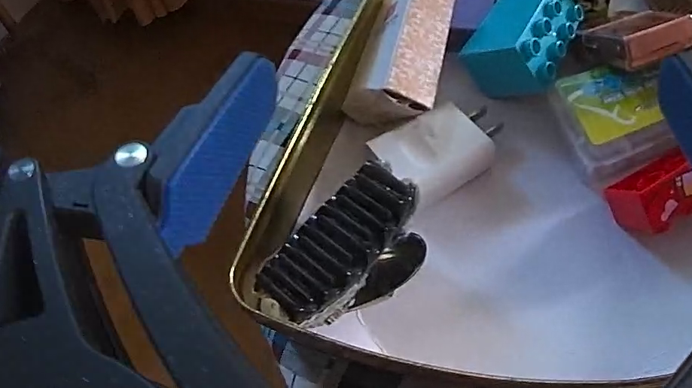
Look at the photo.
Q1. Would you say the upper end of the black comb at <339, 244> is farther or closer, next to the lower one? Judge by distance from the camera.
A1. farther

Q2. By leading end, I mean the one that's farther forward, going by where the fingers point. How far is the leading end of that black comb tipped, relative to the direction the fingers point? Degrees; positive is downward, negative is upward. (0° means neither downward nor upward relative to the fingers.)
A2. -16

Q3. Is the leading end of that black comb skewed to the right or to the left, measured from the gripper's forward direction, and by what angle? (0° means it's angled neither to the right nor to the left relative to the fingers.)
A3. 31 degrees right

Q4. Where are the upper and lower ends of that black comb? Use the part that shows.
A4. <398, 173> and <280, 312>

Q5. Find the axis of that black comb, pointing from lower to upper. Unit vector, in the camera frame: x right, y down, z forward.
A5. (0.62, -0.75, 0.23)

